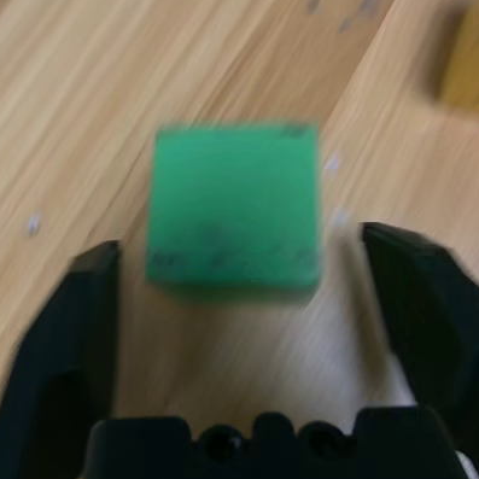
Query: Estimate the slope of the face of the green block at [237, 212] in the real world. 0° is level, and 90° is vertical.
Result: 3°.
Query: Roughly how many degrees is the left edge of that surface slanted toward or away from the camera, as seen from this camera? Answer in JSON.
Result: {"direction": "away", "degrees": 3}
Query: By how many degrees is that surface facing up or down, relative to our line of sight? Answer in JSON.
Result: {"direction": "up", "degrees": 16}
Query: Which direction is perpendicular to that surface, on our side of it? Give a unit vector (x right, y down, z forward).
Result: x=-0.05, y=-0.22, z=-0.97
